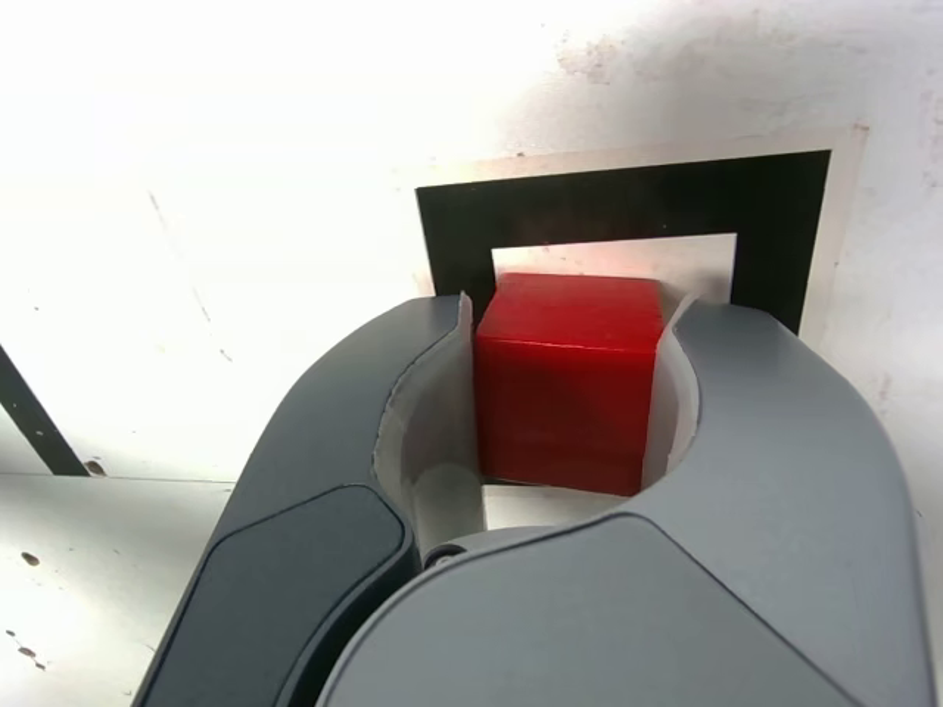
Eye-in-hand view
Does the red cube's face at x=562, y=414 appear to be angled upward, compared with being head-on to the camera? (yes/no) no
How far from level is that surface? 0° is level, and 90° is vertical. 10 degrees
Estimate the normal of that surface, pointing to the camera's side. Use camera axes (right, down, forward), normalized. [-0.23, 0.38, -0.89]
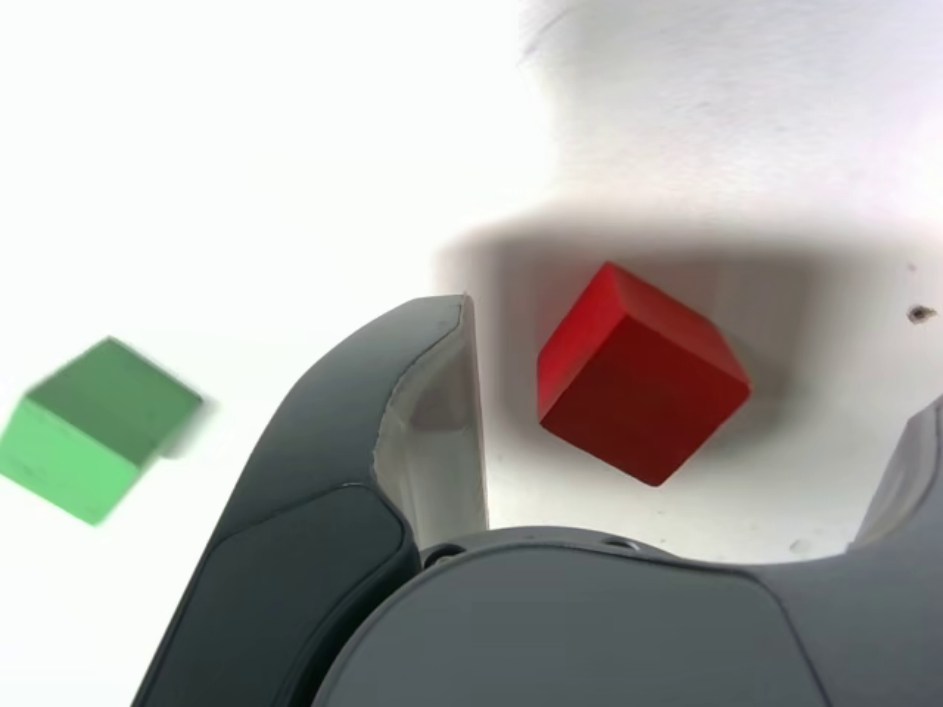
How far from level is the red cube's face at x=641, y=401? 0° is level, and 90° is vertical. 3 degrees
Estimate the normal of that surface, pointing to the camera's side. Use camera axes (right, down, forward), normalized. [-0.12, 0.43, -0.89]
